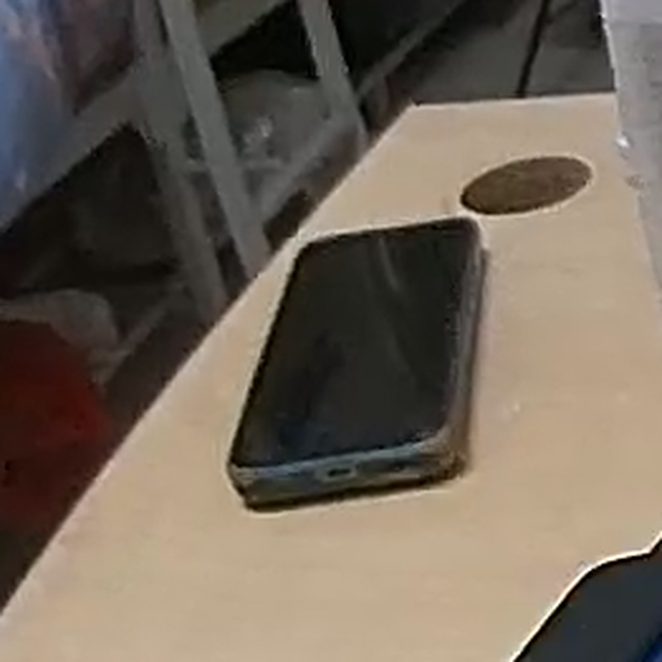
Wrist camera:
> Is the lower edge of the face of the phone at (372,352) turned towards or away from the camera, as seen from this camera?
Towards the camera.
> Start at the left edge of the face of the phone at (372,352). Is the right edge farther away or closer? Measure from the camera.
Closer.
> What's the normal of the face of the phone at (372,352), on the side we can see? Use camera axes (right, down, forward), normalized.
x=-0.28, y=-0.87, z=-0.41
